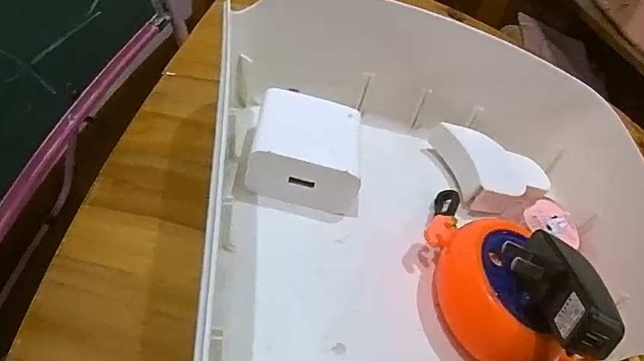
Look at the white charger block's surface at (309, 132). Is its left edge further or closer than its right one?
Closer.
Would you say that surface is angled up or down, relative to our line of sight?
Up.
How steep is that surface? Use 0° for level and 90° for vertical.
3°.
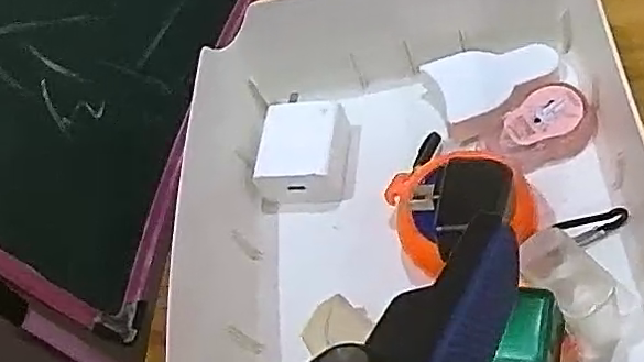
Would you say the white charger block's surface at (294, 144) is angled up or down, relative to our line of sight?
Up.
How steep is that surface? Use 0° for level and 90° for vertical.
2°.
